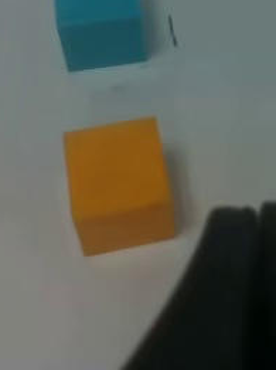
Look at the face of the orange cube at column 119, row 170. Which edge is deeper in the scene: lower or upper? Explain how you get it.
Normal (right, down, forward): (-0.06, -0.40, -0.91)
Result: Upper.
